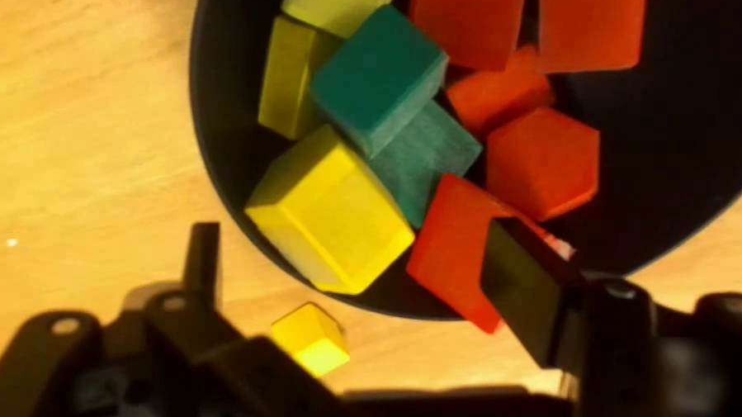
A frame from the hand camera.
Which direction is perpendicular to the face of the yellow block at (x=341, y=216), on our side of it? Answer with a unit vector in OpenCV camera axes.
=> (0.46, 0.05, -0.89)
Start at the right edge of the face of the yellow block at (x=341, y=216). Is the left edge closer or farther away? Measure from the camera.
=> closer
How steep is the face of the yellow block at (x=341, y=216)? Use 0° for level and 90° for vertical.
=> 35°
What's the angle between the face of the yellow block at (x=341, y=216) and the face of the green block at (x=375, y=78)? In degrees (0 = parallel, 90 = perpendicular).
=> 30°
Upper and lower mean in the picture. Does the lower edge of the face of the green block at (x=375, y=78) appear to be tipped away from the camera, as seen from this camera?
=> no
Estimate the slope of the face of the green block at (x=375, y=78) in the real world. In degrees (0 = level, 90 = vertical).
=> 38°
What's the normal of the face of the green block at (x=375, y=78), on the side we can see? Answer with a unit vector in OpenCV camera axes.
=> (-0.02, -0.10, -0.99)
